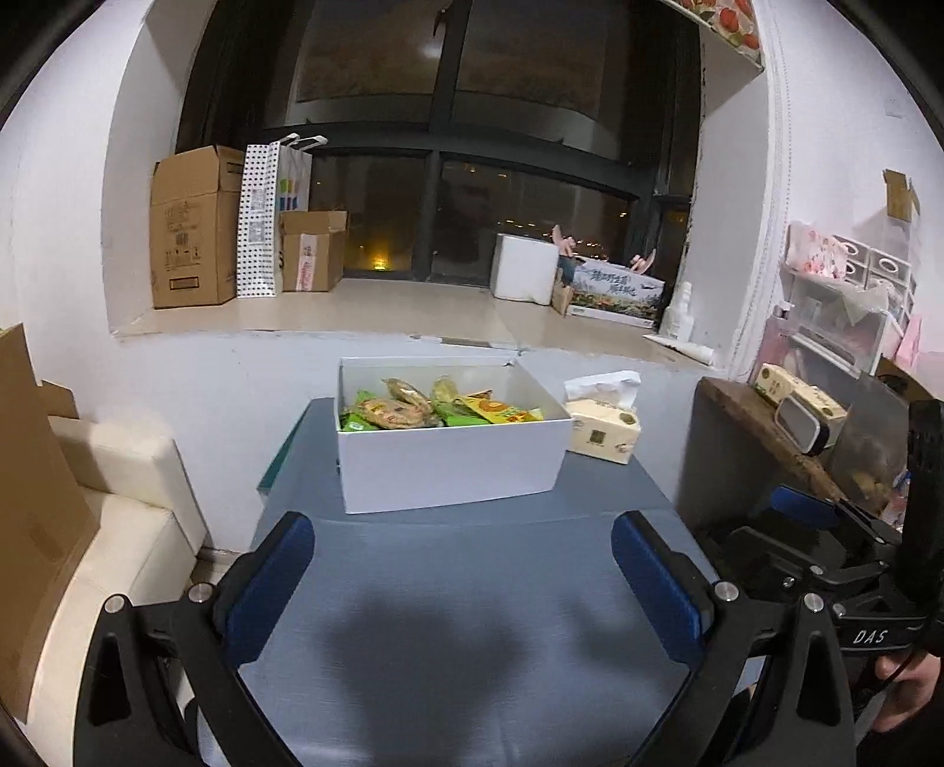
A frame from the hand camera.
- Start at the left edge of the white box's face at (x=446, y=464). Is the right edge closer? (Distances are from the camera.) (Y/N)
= N
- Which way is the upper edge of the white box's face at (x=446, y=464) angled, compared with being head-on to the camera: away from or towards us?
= towards
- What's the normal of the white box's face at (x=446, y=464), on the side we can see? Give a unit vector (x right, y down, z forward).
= x=0.30, y=0.46, z=-0.83
